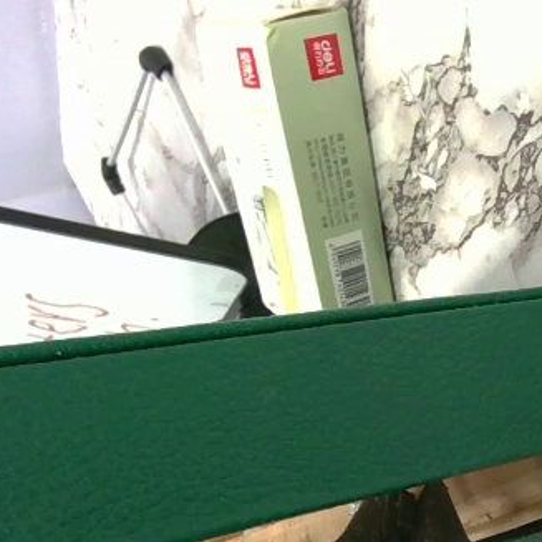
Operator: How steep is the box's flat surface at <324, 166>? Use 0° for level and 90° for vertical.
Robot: 86 degrees
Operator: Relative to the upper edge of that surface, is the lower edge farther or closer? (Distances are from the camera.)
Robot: farther
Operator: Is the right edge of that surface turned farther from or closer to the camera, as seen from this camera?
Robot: farther from the camera
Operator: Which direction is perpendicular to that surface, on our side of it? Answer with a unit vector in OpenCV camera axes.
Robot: [0.39, 0.24, -0.89]
